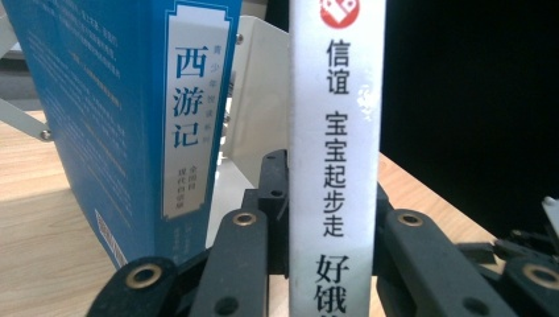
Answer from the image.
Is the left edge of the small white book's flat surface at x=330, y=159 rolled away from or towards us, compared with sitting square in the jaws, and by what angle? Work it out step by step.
Normal (right, down, forward): (-0.06, 0.19, -0.98)
Line between the fingertips: (1.00, 0.01, 0.00)
Result: away by 3°
